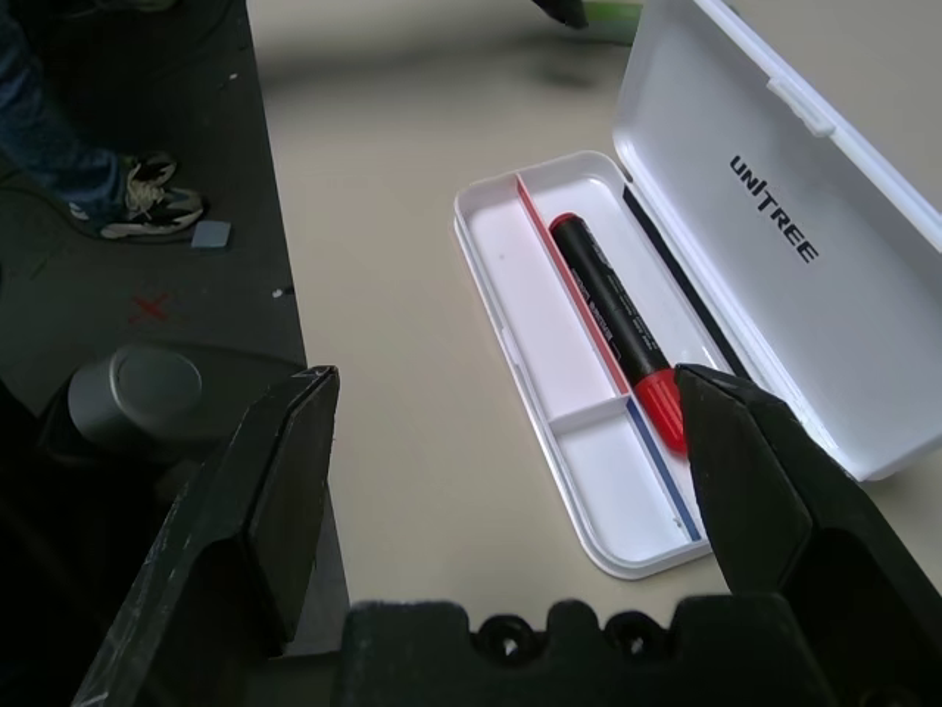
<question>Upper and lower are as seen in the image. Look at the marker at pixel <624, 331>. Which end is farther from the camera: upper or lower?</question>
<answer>upper</answer>
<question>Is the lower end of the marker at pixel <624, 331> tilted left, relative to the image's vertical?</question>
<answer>no</answer>
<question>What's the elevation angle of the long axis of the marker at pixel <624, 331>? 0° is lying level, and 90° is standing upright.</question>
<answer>0 degrees</answer>
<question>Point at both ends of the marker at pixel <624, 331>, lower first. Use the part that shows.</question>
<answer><690, 451> and <559, 215></answer>
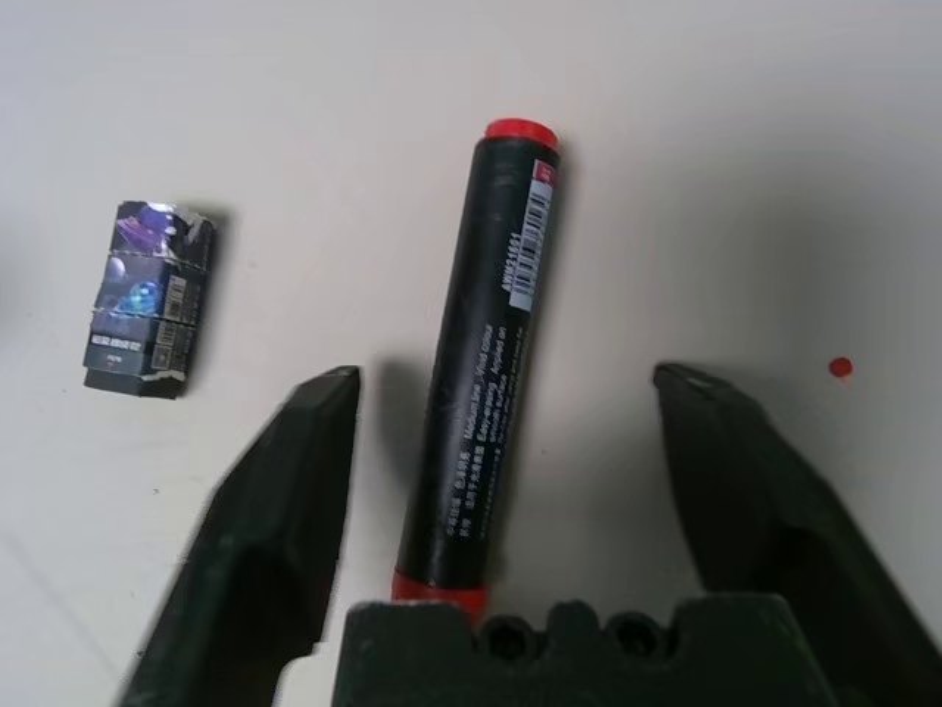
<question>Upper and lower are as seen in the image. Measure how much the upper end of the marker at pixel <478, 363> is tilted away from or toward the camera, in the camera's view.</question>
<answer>away by 3 degrees</answer>
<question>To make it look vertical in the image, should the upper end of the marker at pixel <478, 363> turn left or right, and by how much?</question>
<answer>turn it left by 11 degrees</answer>
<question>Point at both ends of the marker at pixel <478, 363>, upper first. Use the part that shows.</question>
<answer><524, 120> and <432, 609></answer>
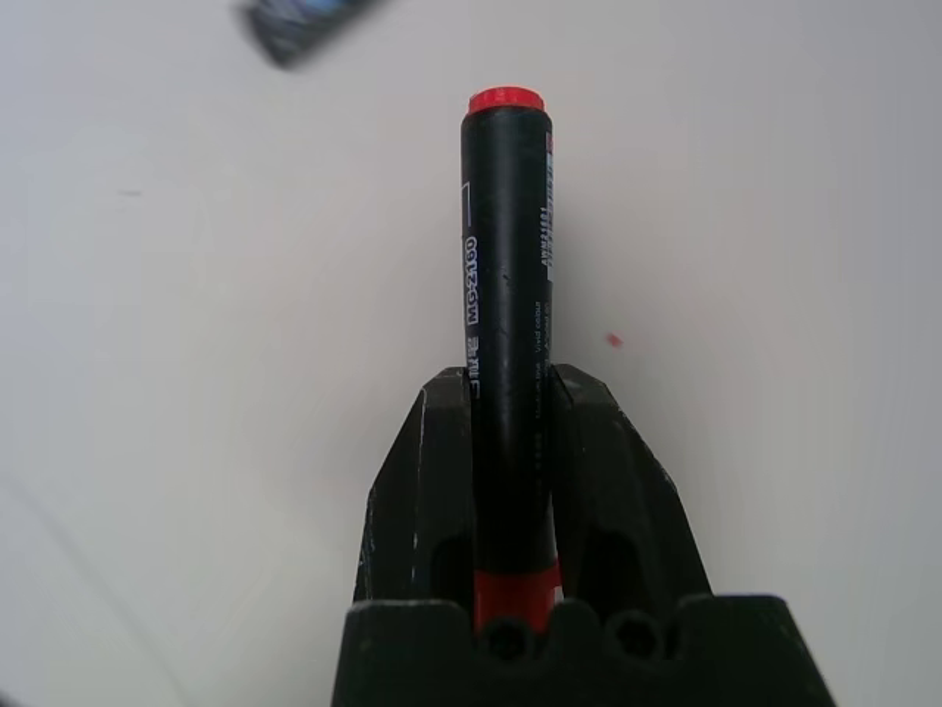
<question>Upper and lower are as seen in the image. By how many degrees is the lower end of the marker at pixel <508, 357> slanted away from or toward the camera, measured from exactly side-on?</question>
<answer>away by 6 degrees</answer>
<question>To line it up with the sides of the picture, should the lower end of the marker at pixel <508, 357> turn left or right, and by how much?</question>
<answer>turn it left by 2 degrees</answer>
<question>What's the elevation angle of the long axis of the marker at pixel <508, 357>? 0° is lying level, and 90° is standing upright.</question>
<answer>2 degrees</answer>
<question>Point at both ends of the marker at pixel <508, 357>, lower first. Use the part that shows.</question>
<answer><515, 630> and <501, 87></answer>
